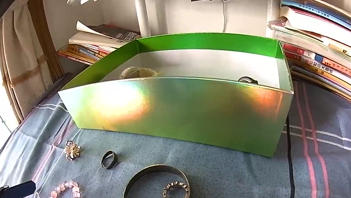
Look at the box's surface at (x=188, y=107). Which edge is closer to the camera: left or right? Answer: Right
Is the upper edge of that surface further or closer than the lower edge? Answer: Closer
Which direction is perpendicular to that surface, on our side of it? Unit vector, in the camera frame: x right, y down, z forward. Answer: (-0.39, 0.54, -0.74)
